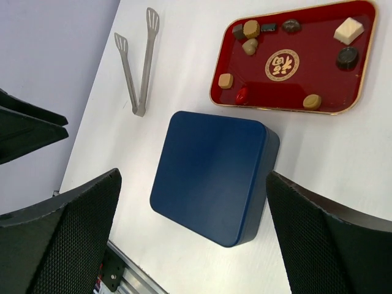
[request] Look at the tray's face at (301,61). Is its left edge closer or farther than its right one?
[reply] farther
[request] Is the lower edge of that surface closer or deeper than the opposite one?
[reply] closer
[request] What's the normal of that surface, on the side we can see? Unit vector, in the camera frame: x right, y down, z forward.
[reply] [-0.58, -0.17, -0.79]
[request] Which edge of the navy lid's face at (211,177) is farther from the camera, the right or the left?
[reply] the left edge
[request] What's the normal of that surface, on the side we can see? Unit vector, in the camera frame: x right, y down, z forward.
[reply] [-0.58, -0.18, -0.79]
